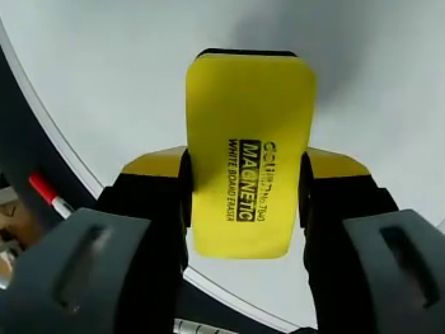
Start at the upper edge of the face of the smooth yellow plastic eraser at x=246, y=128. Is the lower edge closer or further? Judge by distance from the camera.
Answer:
further
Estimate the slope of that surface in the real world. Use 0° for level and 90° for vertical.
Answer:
8°
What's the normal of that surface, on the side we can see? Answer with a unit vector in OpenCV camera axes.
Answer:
x=-0.06, y=0.39, z=-0.92
